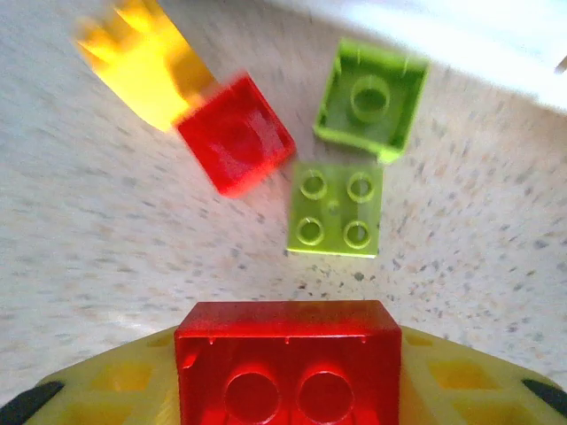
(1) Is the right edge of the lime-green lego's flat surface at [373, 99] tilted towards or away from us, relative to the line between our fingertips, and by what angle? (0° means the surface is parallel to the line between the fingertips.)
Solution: 5 degrees towards
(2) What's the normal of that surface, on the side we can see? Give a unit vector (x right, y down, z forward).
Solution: [-0.11, -0.03, -0.99]
